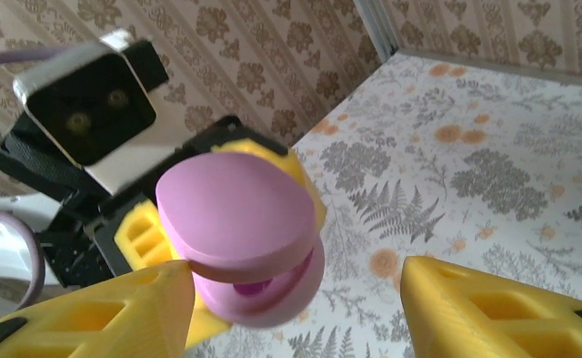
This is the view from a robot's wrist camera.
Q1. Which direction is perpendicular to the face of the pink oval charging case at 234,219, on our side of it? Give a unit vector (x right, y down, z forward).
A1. x=0.06, y=-0.80, z=-0.60

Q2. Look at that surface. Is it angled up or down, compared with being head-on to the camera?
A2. Up.

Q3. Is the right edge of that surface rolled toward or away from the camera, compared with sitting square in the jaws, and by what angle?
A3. Away from the camera by 4°.

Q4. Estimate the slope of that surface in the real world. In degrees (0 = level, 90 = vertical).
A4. 34°.

